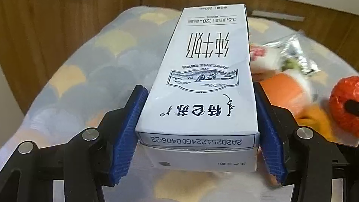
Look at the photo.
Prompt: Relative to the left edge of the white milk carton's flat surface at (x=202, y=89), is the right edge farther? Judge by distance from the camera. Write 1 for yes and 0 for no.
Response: 0

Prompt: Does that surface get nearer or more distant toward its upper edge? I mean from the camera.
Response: more distant

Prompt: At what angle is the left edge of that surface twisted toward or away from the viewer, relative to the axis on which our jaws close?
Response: away by 7°

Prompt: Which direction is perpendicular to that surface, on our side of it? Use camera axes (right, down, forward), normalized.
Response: (-0.16, -0.70, -0.69)

